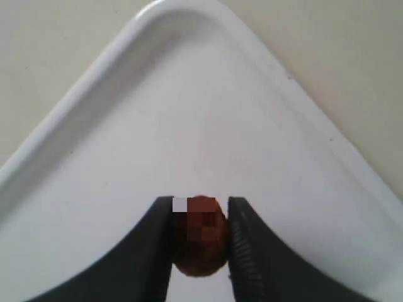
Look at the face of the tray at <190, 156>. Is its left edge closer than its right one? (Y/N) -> N
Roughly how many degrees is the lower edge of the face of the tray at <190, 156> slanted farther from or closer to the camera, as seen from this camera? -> 21° farther
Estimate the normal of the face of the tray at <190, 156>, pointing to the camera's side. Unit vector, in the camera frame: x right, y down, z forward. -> [-0.17, 0.34, -0.93]
